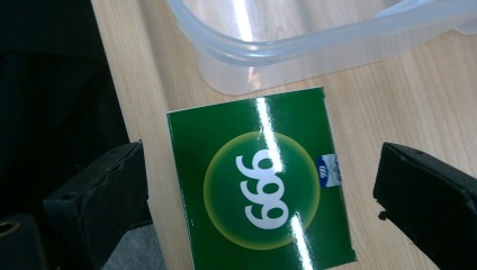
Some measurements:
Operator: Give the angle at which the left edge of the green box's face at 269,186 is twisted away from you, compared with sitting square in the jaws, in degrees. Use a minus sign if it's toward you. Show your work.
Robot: Normal (right, down, forward): [0.08, -0.06, -1.00]
Line between the fingertips: [1.00, 0.01, 0.01]
Result: -4
